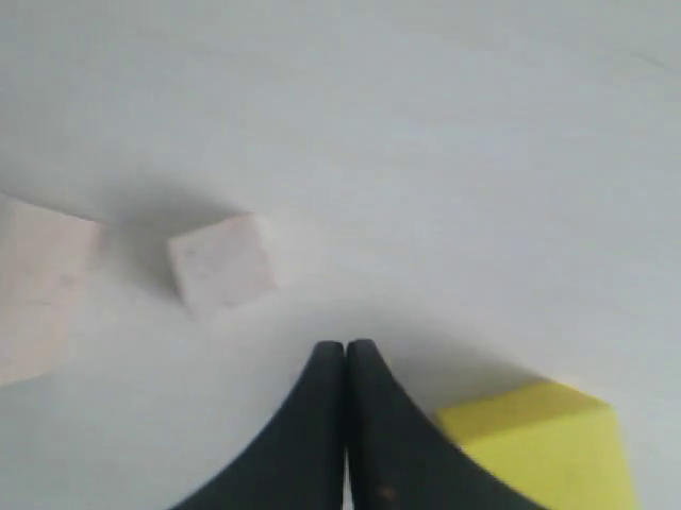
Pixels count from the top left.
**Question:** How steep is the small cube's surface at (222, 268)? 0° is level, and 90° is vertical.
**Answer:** 0 degrees

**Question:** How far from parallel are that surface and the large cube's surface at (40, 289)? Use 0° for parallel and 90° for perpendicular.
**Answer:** 89 degrees

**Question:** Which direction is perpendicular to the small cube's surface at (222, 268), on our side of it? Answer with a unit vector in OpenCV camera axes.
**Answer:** [-0.02, -0.07, -1.00]

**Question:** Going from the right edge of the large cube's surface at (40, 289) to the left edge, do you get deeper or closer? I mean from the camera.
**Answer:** closer

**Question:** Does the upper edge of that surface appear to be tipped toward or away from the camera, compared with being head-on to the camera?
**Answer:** toward

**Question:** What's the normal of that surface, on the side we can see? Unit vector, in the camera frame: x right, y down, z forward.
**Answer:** [0.95, 0.32, -0.01]

